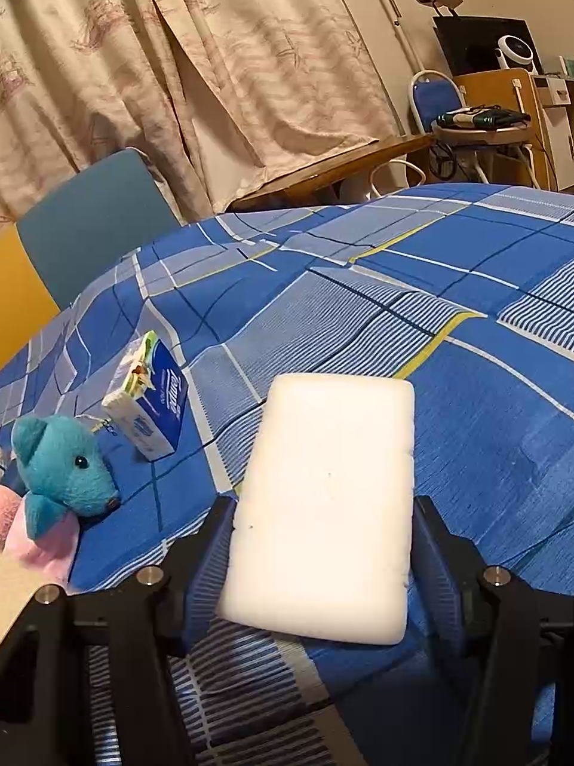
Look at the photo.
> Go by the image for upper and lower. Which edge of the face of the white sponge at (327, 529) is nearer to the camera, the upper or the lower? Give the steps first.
Normal (right, down, forward): x=-0.16, y=-0.62, z=-0.76
Result: lower
